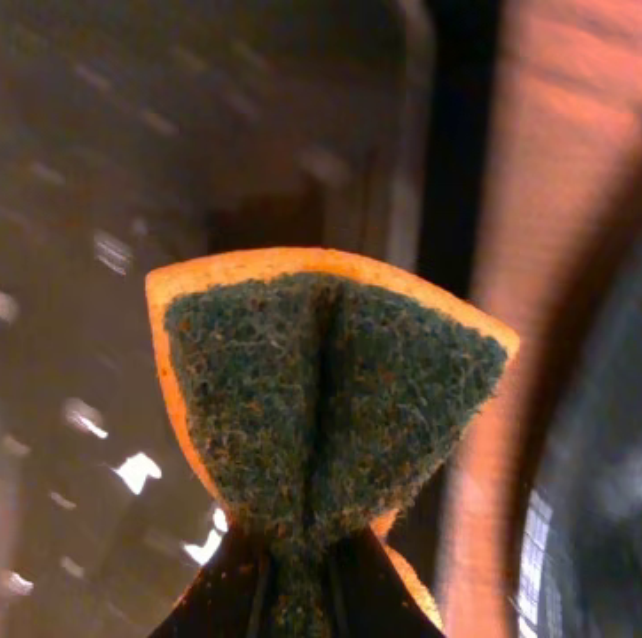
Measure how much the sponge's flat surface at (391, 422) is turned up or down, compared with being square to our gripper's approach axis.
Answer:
42° up
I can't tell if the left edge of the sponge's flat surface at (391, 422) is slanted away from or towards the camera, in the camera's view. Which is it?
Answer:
towards the camera
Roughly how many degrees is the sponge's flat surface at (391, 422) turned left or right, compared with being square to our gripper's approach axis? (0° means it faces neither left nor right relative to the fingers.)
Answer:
5° right
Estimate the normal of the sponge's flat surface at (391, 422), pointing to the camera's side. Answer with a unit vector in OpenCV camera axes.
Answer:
x=0.10, y=-0.27, z=-0.96
